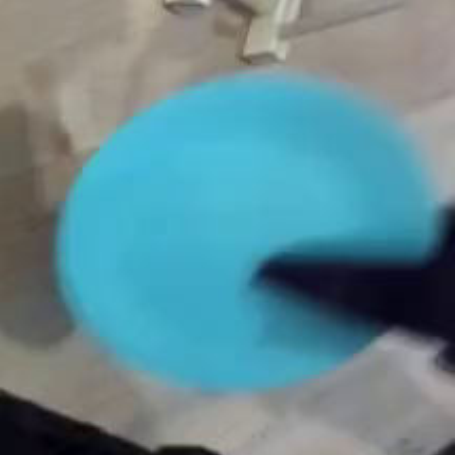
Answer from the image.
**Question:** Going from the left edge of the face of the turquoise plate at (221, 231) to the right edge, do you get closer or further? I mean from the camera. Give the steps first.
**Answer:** Normal (right, down, forward): (0.16, 0.19, -0.97)
Result: further

